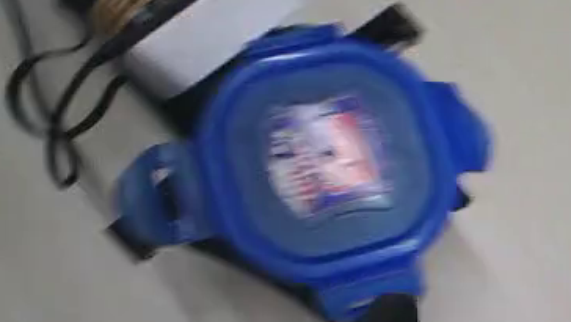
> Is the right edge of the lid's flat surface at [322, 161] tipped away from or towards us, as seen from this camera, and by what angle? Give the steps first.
Normal (right, down, forward): (-0.16, -0.29, -0.94)
Result: Towards us by 7°
